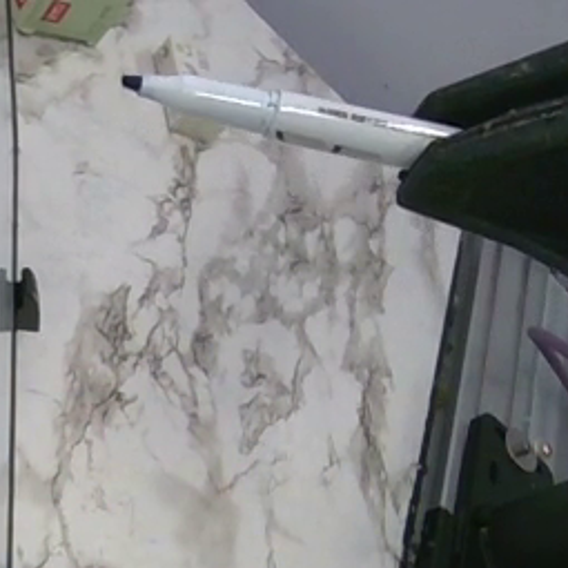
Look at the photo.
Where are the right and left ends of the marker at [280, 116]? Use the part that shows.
[447, 152] and [122, 82]
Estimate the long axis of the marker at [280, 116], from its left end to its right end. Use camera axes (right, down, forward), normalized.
x=0.94, y=0.24, z=0.25
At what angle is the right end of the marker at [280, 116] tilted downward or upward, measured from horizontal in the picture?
12 degrees downward
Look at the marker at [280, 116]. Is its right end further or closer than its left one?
further
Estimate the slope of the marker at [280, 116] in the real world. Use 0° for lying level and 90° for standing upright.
24 degrees
